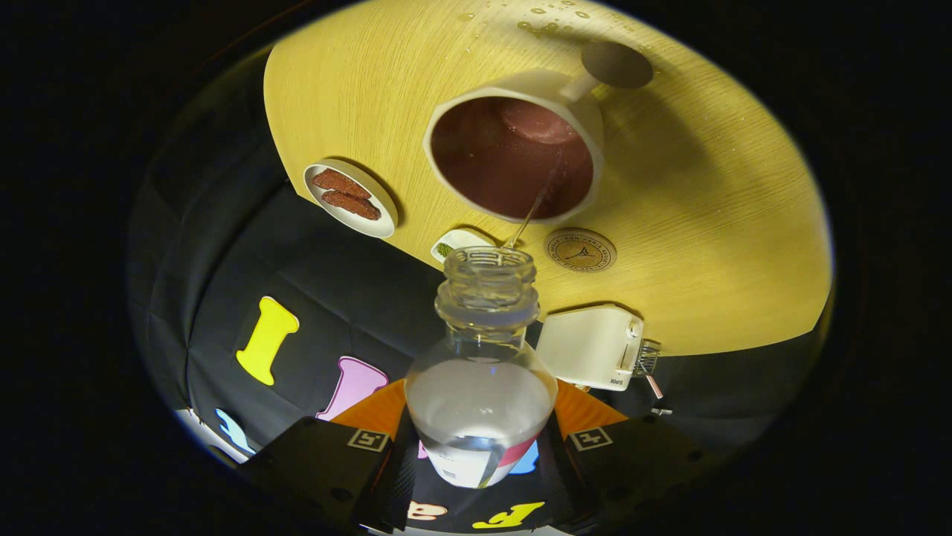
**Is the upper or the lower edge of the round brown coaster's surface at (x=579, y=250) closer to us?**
the upper edge

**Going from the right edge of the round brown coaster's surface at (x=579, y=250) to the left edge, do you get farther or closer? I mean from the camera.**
farther

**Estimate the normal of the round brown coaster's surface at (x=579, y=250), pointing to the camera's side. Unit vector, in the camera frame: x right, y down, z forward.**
[-0.42, 0.82, -0.38]

